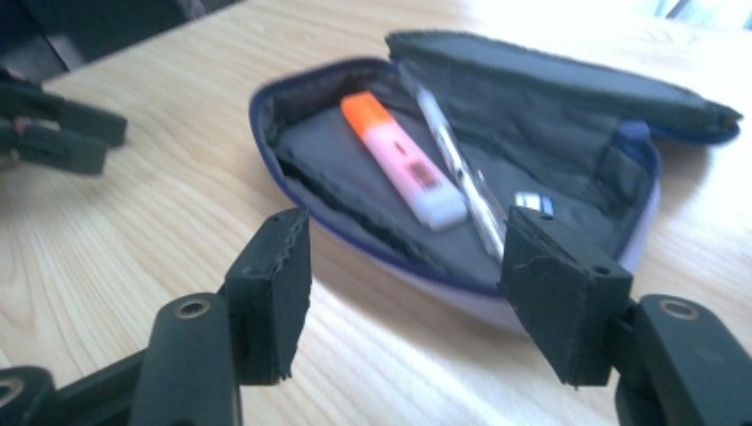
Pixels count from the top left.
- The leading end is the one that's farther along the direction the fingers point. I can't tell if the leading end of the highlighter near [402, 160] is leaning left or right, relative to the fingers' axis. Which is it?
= left
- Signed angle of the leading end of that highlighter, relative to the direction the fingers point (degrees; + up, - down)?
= 27
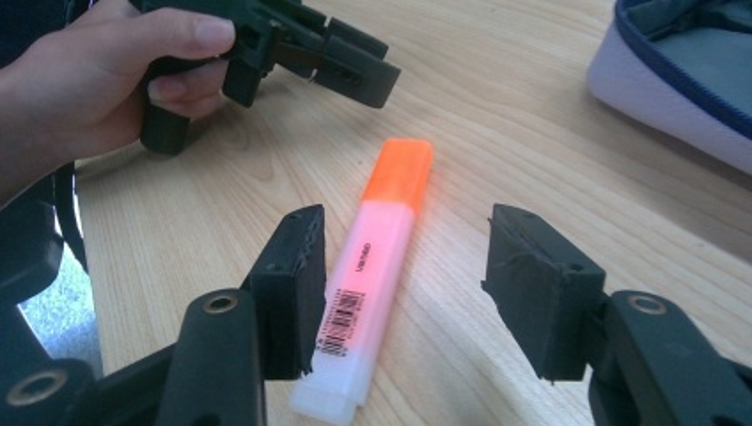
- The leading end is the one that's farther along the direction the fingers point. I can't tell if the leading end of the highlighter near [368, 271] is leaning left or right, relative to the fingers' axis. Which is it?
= right
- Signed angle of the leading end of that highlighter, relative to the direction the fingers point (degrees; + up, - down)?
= 36
